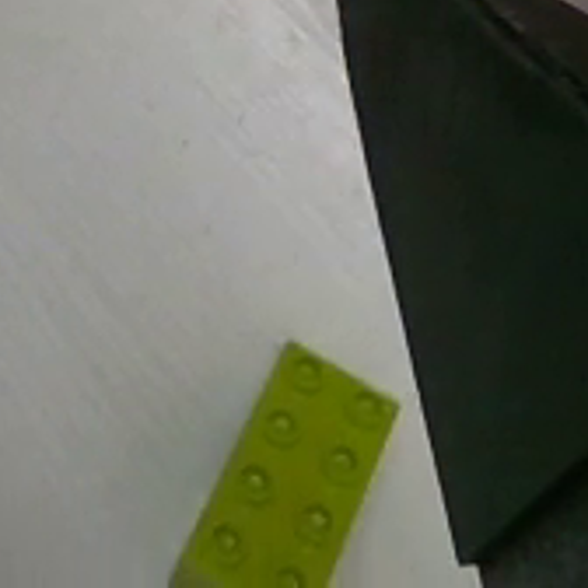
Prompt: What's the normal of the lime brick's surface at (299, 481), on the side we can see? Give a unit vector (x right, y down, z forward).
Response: (0.20, -0.47, -0.86)

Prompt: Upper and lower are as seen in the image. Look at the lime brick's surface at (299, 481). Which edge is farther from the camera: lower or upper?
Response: upper

